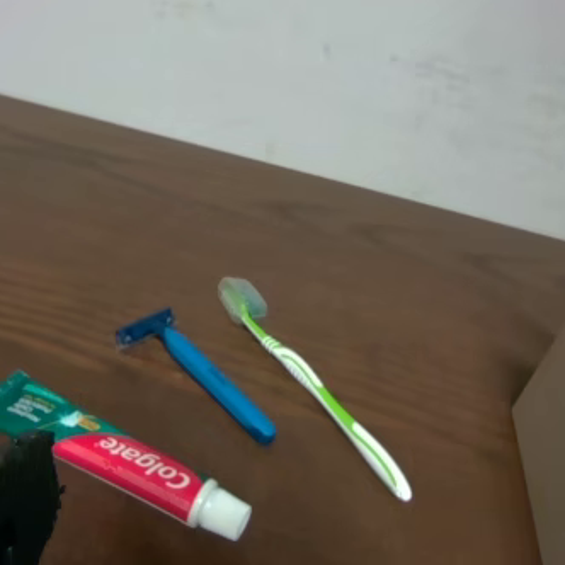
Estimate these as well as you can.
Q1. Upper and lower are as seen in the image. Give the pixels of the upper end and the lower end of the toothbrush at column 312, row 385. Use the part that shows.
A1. column 219, row 282 and column 413, row 495

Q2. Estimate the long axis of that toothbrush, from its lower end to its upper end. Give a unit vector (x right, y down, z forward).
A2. x=-0.58, y=-0.56, z=0.59

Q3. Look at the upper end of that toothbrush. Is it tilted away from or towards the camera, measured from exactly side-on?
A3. Away from the camera

